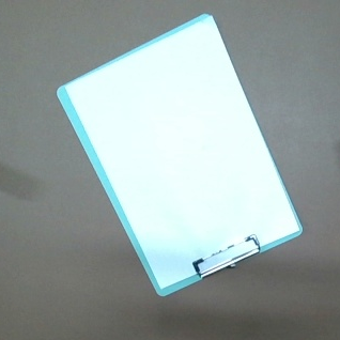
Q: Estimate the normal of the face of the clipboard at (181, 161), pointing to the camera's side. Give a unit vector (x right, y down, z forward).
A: x=-0.13, y=-0.03, z=-0.99
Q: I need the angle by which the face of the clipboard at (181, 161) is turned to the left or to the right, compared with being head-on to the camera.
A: 6 degrees left.
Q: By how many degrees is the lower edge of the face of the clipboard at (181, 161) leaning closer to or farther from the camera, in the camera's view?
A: 3 degrees closer.
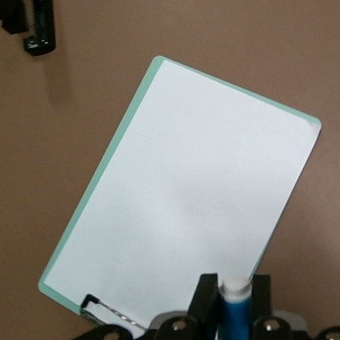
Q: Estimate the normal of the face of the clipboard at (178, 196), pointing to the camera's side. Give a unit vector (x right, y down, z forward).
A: x=-0.39, y=-0.17, z=-0.91
